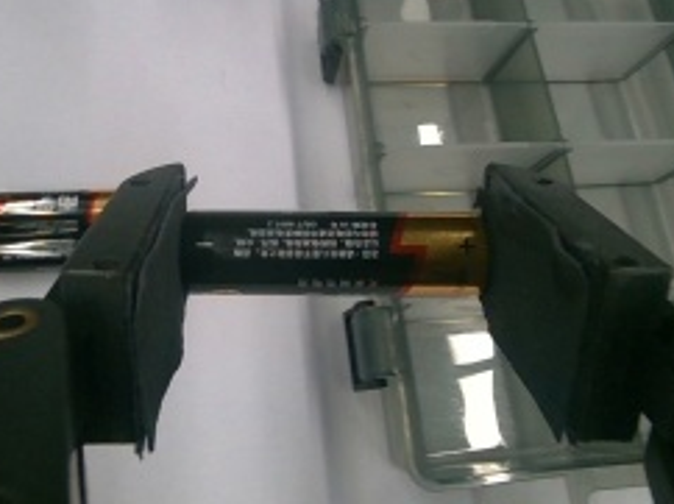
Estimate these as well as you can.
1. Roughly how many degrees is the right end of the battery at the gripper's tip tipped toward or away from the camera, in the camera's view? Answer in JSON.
{"direction": "away", "degrees": 3}
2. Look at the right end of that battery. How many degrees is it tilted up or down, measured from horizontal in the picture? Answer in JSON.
{"direction": "none", "degrees": 0}
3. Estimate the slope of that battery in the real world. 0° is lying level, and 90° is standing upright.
7 deg
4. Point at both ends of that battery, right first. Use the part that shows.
(483, 254) and (181, 253)
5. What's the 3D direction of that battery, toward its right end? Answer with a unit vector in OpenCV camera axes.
[1.00, 0.00, 0.06]
